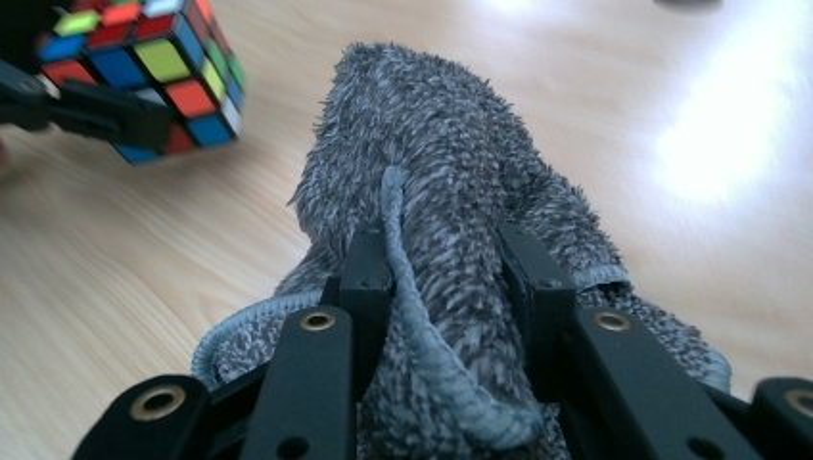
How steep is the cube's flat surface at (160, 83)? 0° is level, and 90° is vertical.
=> 88°
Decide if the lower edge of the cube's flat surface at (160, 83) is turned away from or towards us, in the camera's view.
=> Away from us
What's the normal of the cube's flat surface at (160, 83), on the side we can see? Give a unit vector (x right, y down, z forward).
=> x=0.20, y=0.74, z=-0.65
